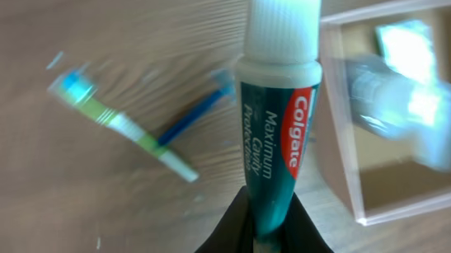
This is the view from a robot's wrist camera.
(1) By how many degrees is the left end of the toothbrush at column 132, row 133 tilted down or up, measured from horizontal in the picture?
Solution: up by 34 degrees
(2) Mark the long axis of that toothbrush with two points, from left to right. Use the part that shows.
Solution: column 55, row 80 and column 197, row 177
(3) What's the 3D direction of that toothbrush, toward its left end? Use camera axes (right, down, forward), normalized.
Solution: (-0.81, -0.58, -0.04)
